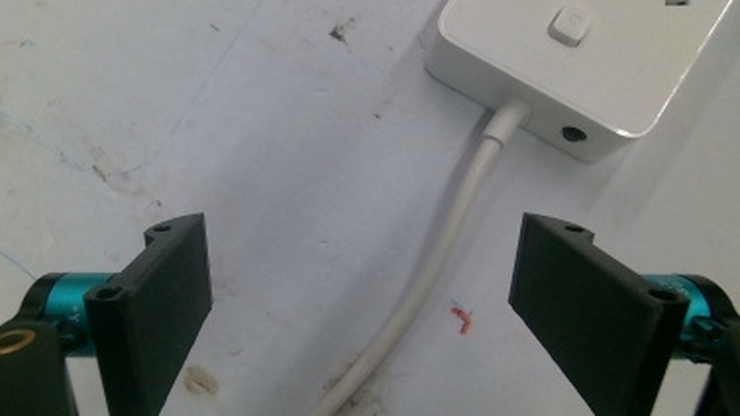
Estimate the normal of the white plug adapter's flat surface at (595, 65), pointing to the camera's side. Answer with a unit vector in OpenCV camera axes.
(0.02, -0.17, -0.98)

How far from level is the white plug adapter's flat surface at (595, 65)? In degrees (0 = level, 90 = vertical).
1°

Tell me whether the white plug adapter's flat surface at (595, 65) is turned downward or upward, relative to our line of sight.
up

